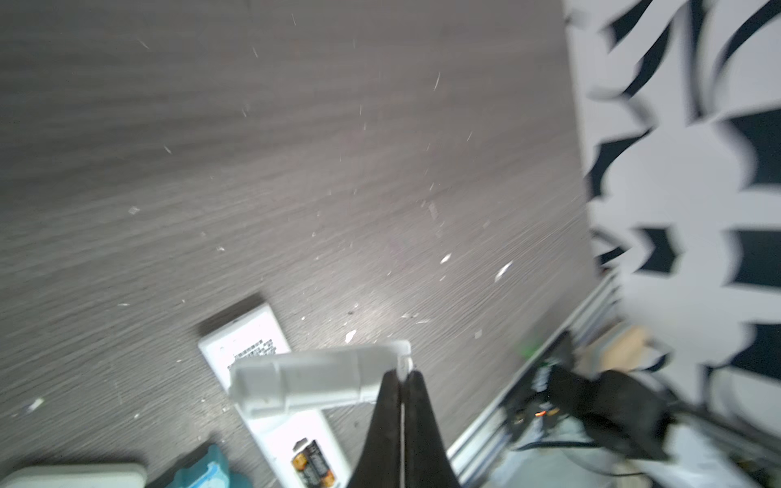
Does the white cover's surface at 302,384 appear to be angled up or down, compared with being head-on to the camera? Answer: Down
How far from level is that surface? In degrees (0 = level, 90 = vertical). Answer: 30 degrees
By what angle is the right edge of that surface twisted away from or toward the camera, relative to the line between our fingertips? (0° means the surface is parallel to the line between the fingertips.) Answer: 7 degrees away from the camera
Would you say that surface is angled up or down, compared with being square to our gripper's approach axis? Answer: Up
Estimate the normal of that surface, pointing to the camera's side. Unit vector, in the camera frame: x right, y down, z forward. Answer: (0.09, 0.34, -0.94)
